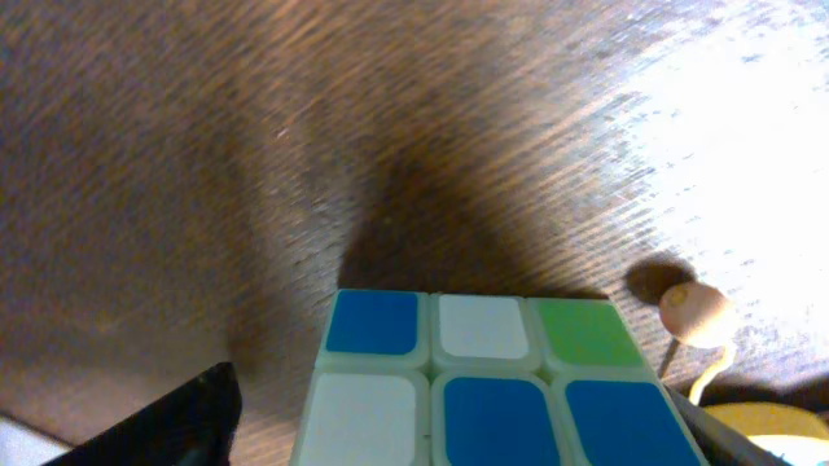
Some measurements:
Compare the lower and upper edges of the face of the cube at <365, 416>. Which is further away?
upper

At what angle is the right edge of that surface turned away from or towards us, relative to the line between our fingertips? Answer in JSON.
{"direction": "away", "degrees": 2}

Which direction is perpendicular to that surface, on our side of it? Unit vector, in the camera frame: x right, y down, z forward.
x=0.03, y=-0.83, z=-0.56

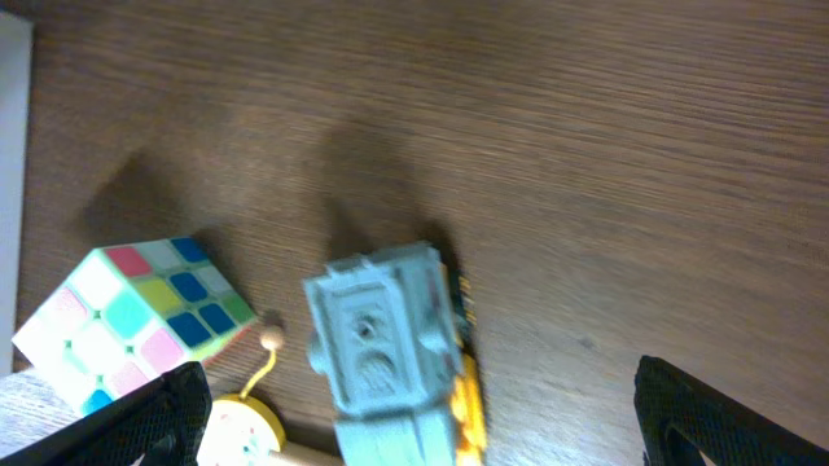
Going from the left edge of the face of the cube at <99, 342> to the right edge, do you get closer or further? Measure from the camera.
closer

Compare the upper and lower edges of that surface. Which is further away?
lower

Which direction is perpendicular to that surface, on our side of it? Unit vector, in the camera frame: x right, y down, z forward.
x=-0.10, y=0.07, z=-0.99

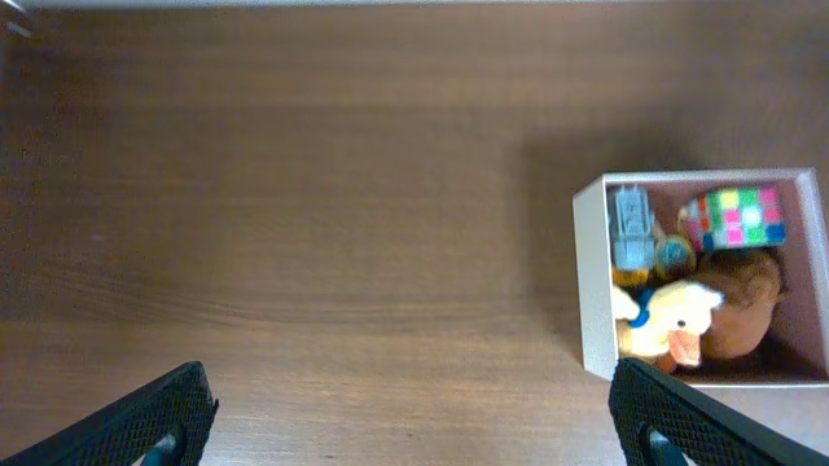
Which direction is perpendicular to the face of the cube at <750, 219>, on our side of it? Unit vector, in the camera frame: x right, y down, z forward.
x=-0.07, y=-0.16, z=-0.98

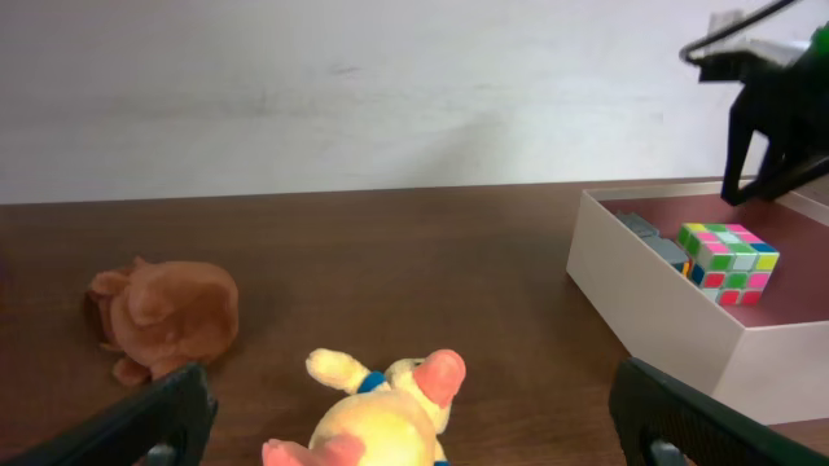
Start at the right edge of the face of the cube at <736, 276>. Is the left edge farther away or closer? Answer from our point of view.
closer

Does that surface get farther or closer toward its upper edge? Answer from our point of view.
closer

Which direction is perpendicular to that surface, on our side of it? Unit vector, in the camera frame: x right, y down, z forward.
x=0.08, y=0.49, z=-0.87

